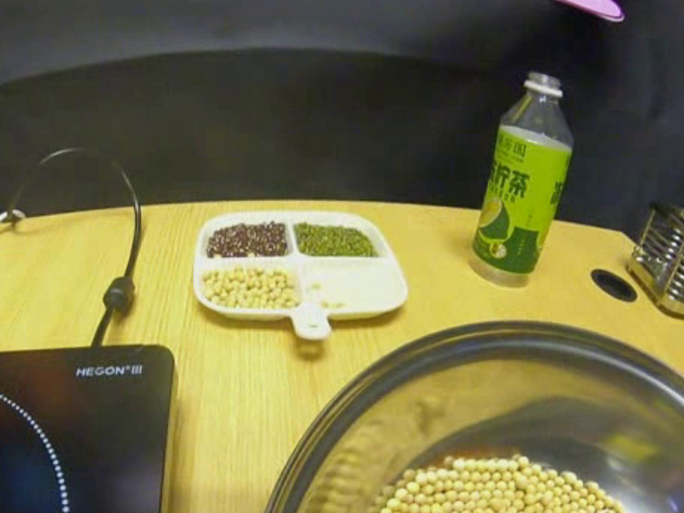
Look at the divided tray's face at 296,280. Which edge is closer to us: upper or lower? lower
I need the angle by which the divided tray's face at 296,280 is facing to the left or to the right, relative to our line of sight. 4° right
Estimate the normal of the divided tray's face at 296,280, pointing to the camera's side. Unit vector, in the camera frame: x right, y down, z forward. (0.10, -0.85, -0.52)
